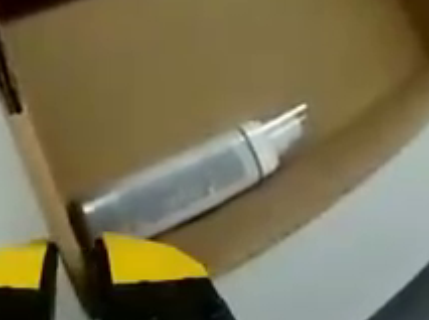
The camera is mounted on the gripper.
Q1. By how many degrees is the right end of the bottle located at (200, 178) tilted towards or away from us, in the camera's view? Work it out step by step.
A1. Ends: right (311, 118); left (84, 229)
Axis, left to right (right, down, forward): [0.82, -0.39, 0.41]
Result: 23 deg away from us

